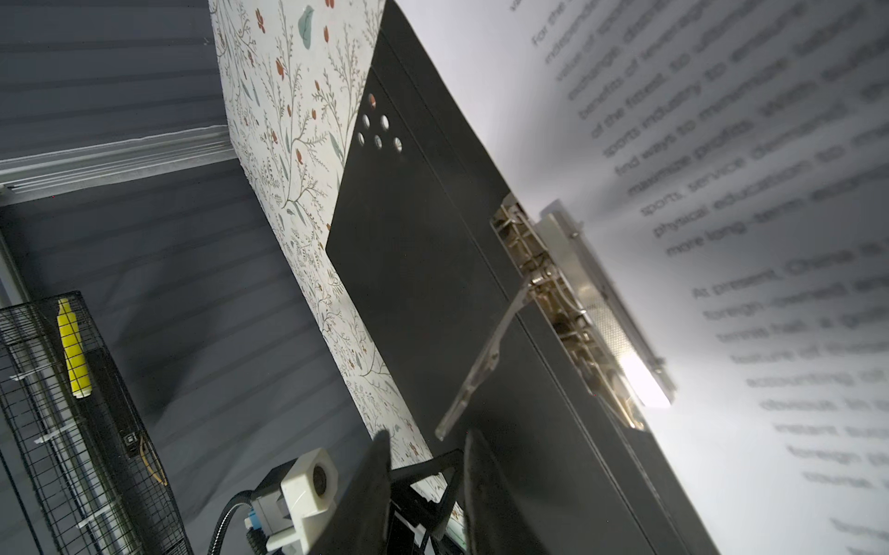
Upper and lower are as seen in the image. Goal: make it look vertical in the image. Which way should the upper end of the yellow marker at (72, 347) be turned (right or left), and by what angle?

turn it right by 12°

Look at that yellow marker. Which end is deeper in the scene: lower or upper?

upper

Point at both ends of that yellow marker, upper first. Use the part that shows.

(62, 298) and (82, 397)

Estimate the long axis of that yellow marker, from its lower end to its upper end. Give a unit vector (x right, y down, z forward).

x=-0.40, y=-0.91, z=0.12

